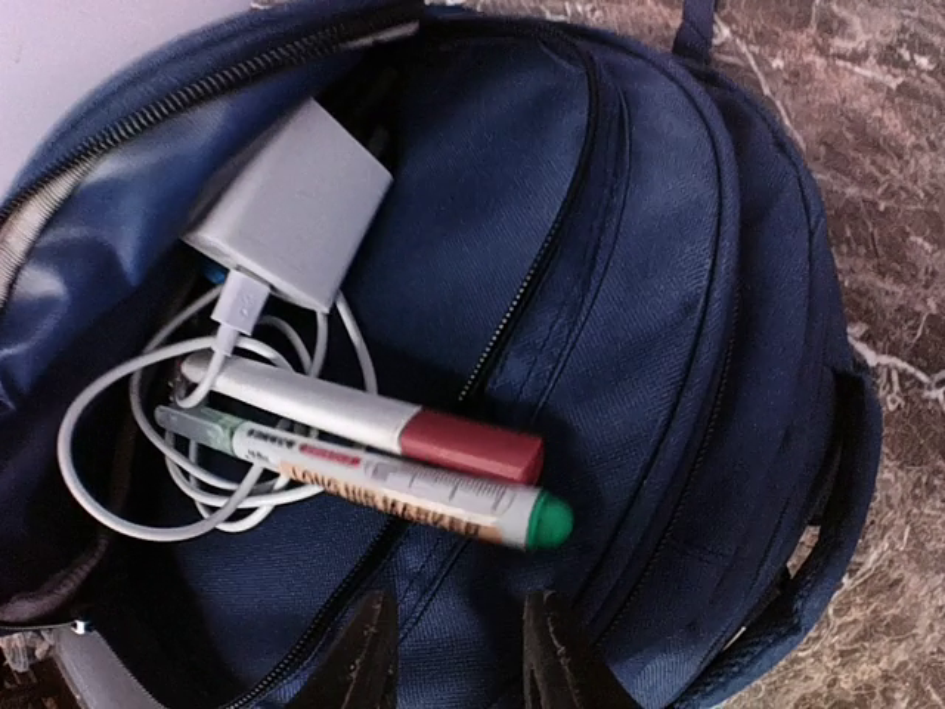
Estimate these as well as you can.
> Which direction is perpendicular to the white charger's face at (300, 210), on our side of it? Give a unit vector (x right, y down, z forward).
[0.77, 0.34, -0.54]
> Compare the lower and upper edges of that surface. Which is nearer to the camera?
upper
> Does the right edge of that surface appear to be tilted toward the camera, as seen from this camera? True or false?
false
